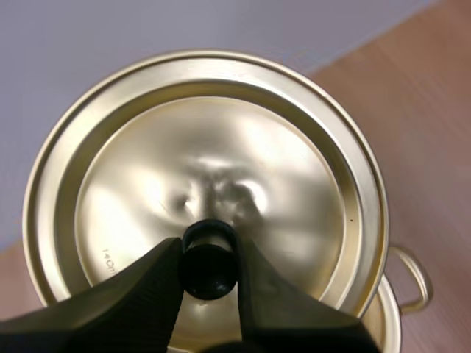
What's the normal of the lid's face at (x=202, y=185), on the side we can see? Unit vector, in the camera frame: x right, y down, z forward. (0.00, 0.03, -1.00)
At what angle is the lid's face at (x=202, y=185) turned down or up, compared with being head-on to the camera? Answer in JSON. {"direction": "down", "degrees": 3}
